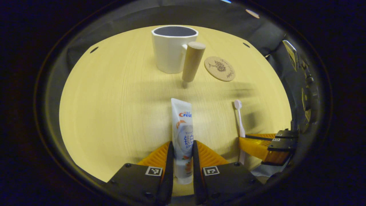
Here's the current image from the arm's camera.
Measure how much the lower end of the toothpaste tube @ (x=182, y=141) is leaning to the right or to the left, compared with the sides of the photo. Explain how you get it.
Ends: lower (x=184, y=184); upper (x=180, y=97)
Result: right by 3°
